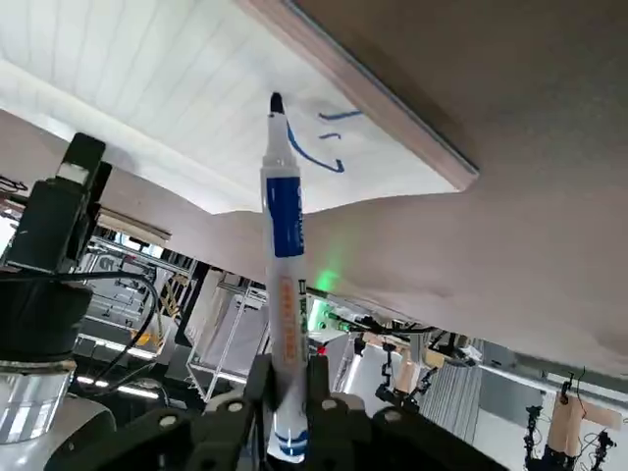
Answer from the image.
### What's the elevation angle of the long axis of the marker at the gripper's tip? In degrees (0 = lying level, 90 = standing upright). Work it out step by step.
Ends: upper (276, 92); lower (295, 458)
Axis, lower to upper (right, down, forward): [-0.04, -0.98, -0.17]
Up: [-0.33, 0.92, -0.22]
Result: 58 degrees

